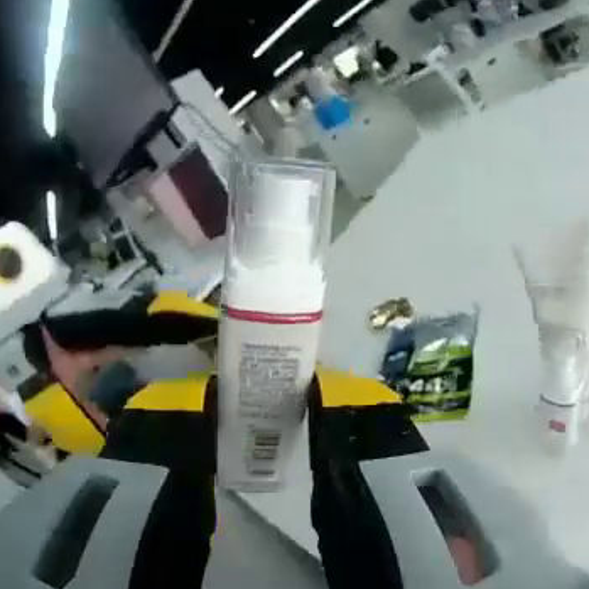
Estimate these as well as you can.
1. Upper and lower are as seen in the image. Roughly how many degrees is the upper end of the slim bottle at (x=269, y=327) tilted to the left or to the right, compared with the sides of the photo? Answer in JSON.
{"direction": "right", "degrees": 5}
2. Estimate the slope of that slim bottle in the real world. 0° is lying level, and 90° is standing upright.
51°
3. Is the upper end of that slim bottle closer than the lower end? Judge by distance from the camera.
yes
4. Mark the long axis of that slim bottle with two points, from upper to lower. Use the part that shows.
(x=283, y=160) and (x=253, y=491)
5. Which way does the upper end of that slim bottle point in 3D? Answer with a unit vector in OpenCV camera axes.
(0.10, -0.94, -0.34)
